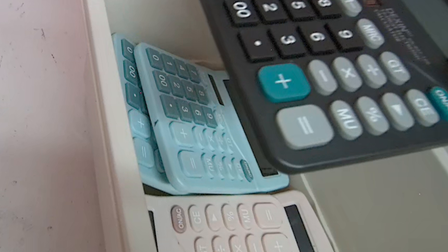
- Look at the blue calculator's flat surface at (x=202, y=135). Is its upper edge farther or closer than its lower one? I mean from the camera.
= farther
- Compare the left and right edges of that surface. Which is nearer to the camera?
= left
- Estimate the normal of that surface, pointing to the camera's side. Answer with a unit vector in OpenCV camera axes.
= [0.76, -0.37, -0.54]
